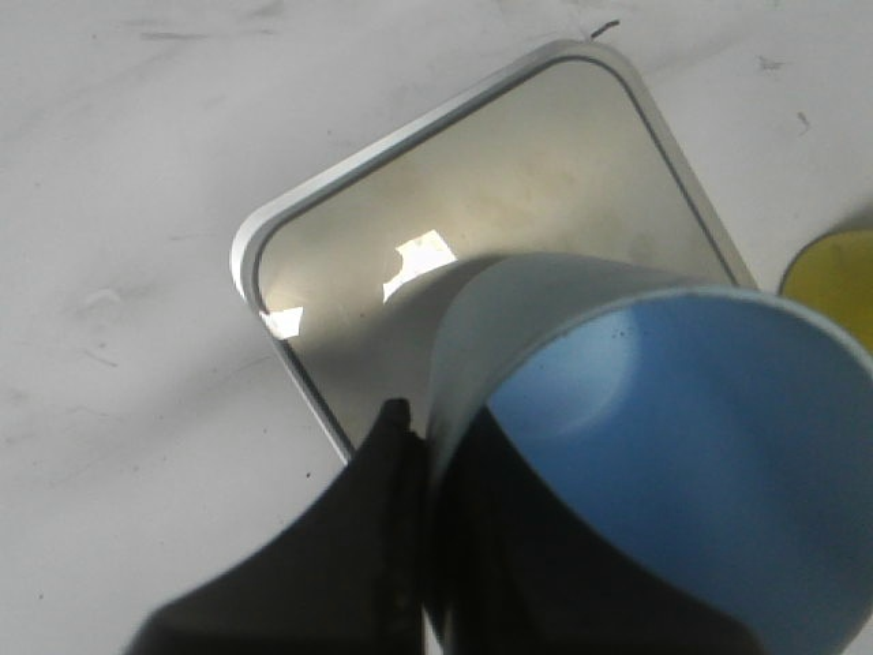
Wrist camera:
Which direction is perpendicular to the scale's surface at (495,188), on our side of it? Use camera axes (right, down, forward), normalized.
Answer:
x=0.15, y=0.04, z=-0.99
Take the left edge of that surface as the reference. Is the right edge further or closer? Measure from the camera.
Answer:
Further
